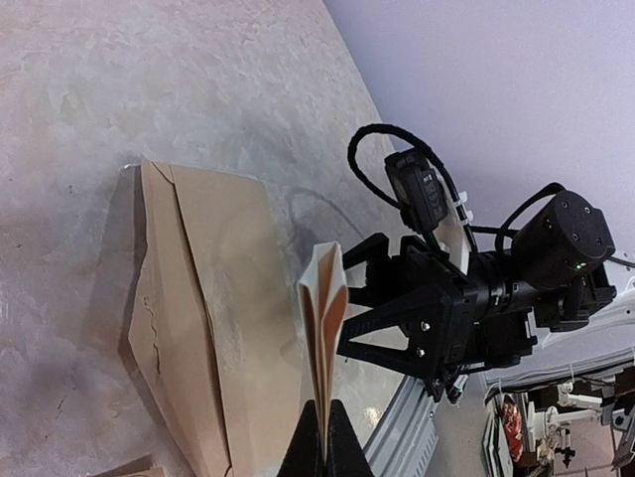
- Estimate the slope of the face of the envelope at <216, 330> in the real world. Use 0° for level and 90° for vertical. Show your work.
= Normal (right, down, forward): x=0.78, y=-0.28, z=-0.57
Up: x=0.77, y=-0.28, z=-0.57
Result: 1°
